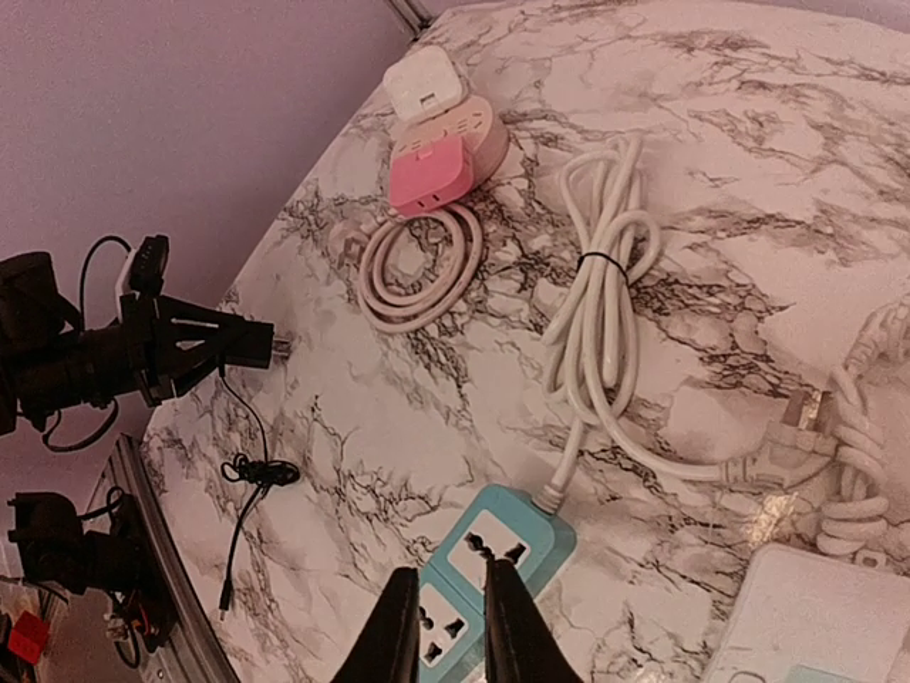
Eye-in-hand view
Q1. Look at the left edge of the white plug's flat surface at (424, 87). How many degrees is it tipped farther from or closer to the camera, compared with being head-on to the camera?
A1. 22 degrees farther from the camera

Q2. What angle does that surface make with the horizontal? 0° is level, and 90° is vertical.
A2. 55 degrees

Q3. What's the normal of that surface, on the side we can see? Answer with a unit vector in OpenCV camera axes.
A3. [-0.32, 0.51, -0.80]

